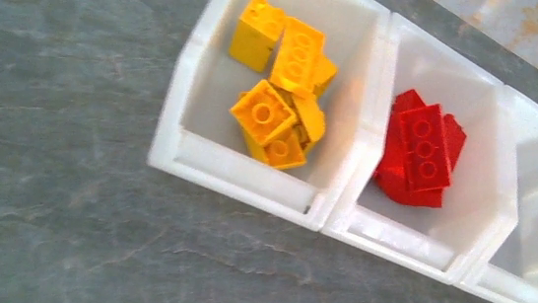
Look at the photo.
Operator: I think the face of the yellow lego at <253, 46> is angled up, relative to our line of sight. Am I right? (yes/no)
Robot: No.
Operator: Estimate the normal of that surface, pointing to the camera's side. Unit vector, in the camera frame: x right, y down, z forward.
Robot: [-0.26, 0.76, -0.60]
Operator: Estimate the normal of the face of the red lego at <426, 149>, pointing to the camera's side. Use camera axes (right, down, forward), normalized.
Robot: [-0.55, -0.13, -0.83]
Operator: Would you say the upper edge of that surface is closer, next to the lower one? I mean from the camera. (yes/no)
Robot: No.
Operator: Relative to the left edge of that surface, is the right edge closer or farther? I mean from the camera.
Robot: Closer.
